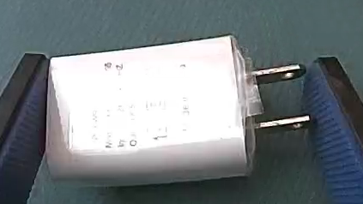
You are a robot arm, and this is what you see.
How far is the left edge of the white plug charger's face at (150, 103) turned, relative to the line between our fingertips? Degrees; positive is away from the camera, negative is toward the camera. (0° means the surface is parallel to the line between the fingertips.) 9
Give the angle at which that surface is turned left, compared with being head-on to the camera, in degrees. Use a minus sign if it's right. 11
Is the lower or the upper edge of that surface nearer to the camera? Lower.
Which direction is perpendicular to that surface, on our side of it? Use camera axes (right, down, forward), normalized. (-0.14, -0.25, -0.96)
